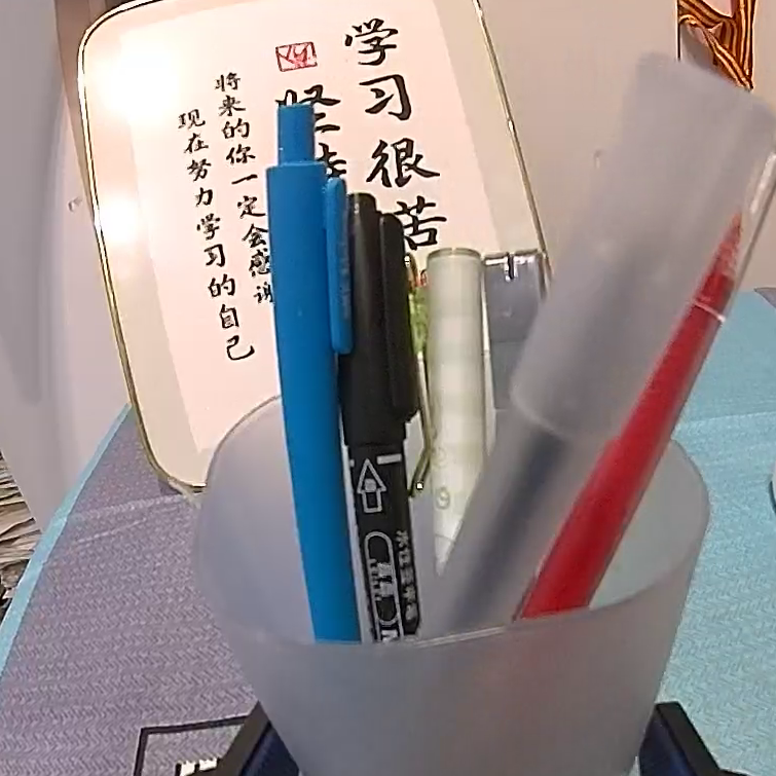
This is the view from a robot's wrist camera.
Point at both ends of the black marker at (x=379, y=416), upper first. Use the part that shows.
(x=378, y=193) and (x=389, y=640)

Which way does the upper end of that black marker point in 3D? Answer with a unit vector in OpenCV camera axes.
[-0.03, -1.00, -0.01]

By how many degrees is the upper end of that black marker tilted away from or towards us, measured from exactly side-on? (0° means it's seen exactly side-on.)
Towards us by 3°

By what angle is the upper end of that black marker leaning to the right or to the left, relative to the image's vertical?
To the left by 1°

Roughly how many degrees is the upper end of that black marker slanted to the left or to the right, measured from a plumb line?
To the right by 8°

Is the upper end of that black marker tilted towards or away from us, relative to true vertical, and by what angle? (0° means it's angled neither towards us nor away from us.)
Away from us by 26°

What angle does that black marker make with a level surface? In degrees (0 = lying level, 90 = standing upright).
63°

